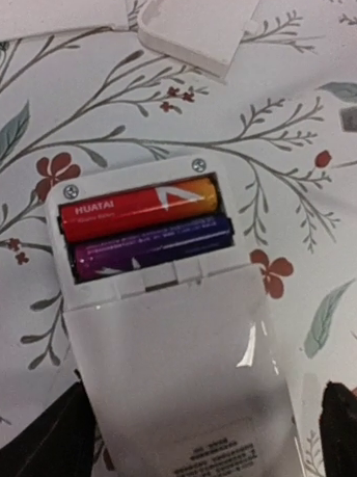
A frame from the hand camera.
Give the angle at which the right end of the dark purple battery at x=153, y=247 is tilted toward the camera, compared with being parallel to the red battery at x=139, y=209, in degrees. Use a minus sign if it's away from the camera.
0

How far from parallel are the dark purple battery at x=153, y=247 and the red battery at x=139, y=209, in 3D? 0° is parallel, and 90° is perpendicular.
0°

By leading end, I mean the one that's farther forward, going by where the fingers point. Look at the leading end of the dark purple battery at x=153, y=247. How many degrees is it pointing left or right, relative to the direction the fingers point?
right by 70°

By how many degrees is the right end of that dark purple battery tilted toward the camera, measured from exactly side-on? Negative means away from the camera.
-6

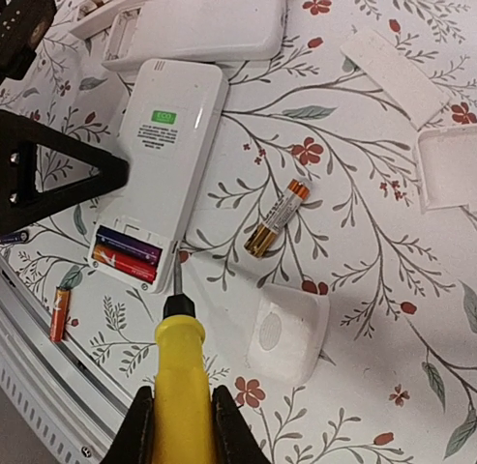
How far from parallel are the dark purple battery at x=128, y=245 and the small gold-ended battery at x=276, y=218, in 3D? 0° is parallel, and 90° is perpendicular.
70°

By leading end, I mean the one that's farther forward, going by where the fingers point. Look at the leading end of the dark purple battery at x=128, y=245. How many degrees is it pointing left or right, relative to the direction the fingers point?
left by 62°

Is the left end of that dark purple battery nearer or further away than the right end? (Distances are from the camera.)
further away

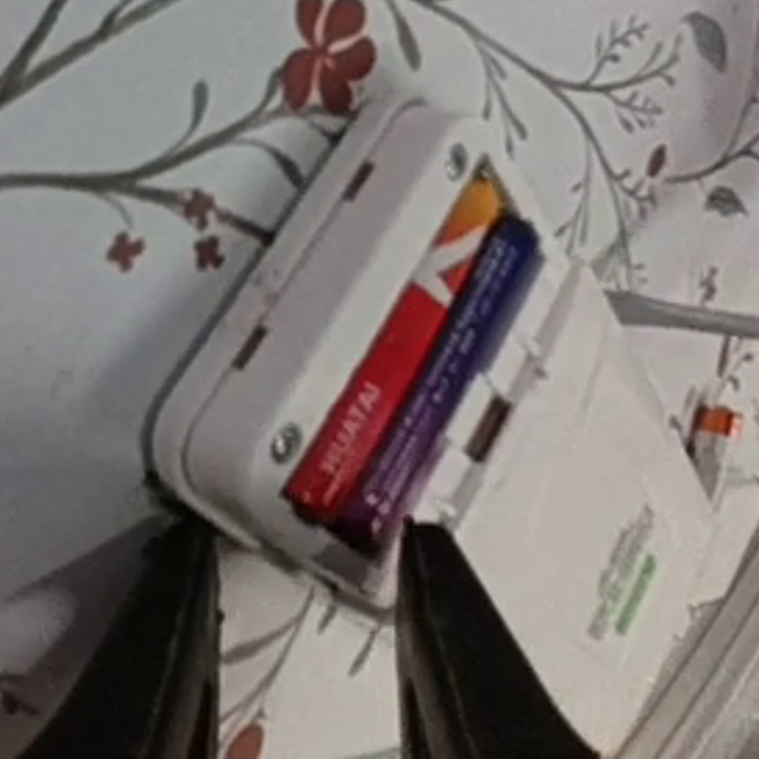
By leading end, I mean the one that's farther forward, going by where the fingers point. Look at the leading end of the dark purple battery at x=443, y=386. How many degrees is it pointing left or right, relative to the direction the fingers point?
right by 34°

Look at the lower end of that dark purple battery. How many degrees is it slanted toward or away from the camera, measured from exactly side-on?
toward by 20°

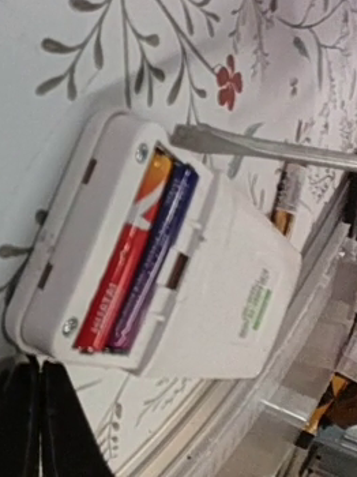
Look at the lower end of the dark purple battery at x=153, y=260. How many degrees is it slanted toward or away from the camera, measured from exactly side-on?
toward by 1°

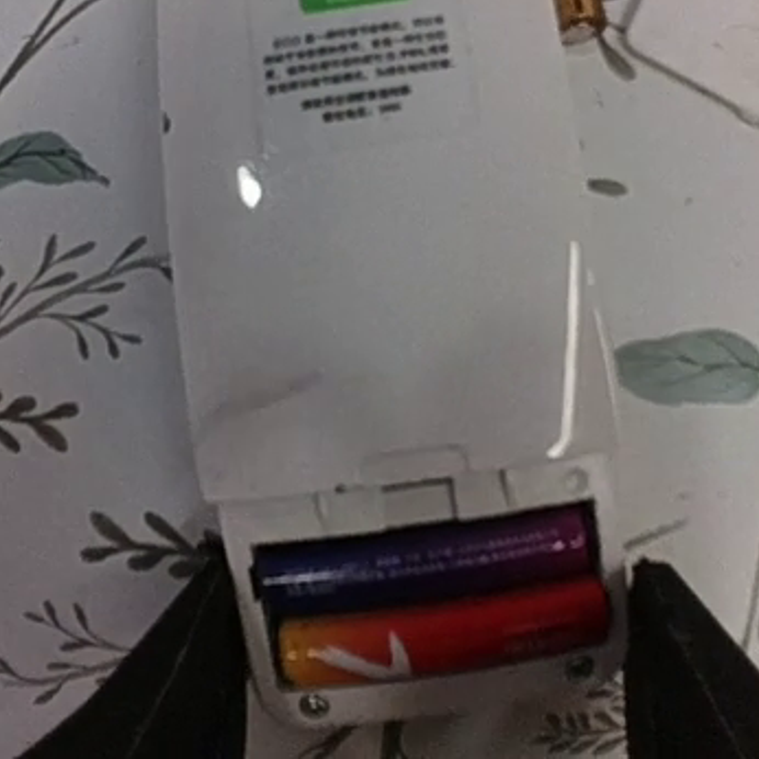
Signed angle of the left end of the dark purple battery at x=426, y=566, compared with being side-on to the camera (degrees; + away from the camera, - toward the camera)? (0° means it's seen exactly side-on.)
1

